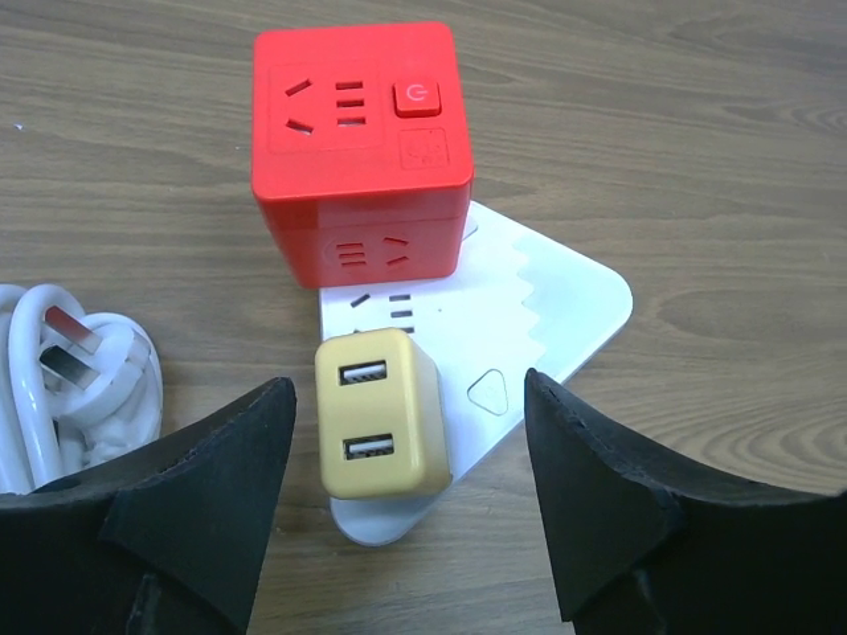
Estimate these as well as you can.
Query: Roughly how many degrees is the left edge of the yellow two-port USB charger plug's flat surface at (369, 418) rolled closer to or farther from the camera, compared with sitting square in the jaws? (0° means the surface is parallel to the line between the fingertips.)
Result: Farther by 2°.
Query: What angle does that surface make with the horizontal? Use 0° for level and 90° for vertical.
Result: 17°.
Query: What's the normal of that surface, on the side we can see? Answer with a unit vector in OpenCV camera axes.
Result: x=-0.06, y=-0.31, z=-0.95
